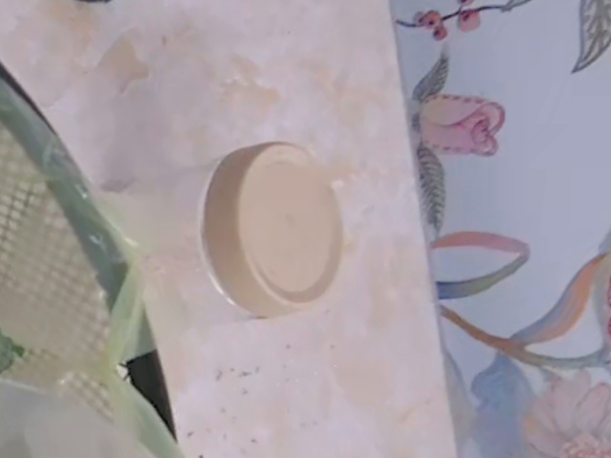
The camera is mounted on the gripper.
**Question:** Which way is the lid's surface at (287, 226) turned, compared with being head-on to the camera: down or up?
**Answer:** up

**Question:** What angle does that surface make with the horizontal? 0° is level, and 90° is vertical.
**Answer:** 1°

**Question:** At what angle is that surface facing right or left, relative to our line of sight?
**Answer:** right by 51°

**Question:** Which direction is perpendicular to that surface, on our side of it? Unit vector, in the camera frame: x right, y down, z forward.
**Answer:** x=0.78, y=-0.14, z=-0.61

